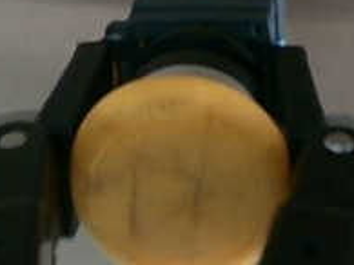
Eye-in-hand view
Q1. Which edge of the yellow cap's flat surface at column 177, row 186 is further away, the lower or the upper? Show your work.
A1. Normal (right, down, forward): (-0.10, 0.50, -0.86)
Result: lower

